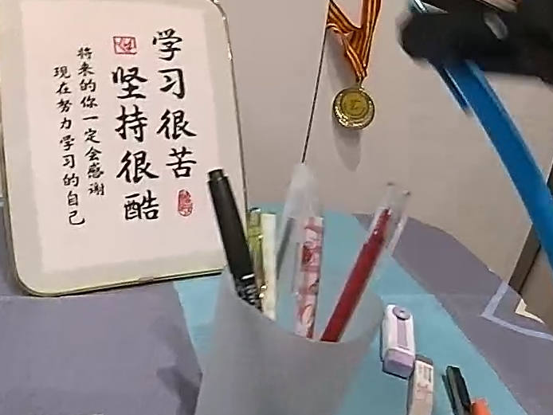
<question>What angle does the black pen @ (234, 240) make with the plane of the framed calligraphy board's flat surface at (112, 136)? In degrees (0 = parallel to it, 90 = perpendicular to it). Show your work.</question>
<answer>Ends: upper (214, 169); lower (253, 312)
Axis, lower to upper (right, down, forward): [-0.25, -0.97, -0.01]
Other normal: [0.60, -0.03, -0.80]
Result: 7°</answer>
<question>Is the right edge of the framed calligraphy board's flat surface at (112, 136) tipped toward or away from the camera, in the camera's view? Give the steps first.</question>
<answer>Normal (right, down, forward): [0.60, -0.03, -0.80]
Result: Away</answer>
